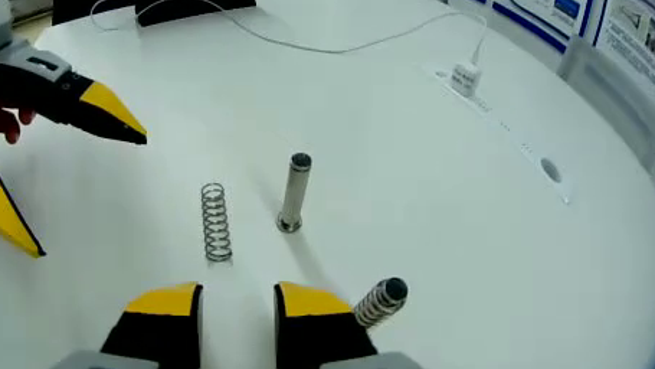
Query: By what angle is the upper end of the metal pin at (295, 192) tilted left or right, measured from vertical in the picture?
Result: 12 deg right
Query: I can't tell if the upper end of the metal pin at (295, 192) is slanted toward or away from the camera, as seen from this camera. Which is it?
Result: Toward
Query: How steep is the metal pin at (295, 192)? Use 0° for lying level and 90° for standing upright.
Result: 89 deg
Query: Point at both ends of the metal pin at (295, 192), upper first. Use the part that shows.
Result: (302, 153) and (286, 232)
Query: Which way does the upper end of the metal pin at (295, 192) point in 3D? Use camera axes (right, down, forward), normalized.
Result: (0.20, -0.65, -0.73)
